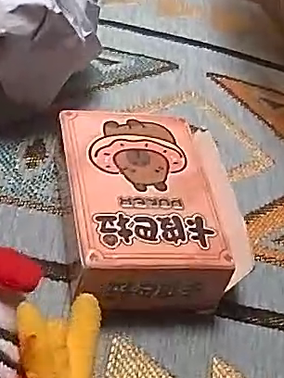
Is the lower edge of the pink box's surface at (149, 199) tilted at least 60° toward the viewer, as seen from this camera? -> no
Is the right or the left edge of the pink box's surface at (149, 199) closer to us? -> left
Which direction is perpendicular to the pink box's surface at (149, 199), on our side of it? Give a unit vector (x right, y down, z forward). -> (0.24, -0.65, -0.72)
